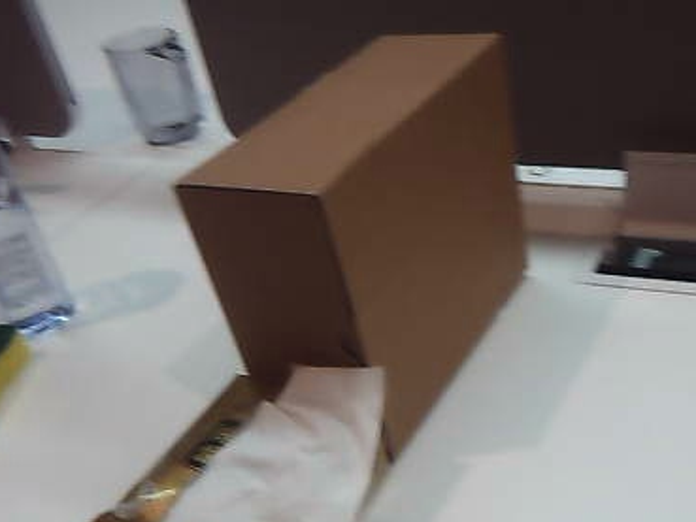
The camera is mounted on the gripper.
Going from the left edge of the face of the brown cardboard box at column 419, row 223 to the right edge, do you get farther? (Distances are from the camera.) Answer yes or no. yes
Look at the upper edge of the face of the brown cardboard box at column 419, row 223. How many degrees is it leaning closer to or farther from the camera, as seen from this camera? closer to the camera by 4°
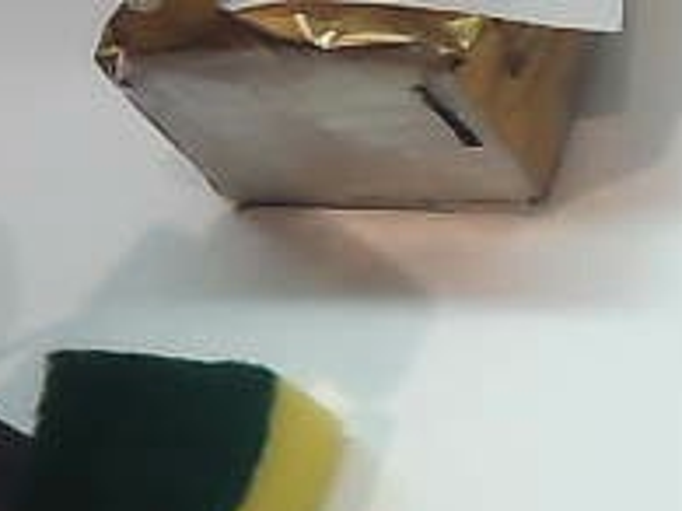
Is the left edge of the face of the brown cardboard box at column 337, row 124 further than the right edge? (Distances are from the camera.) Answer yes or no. yes
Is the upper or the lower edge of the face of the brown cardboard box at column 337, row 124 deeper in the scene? the lower edge
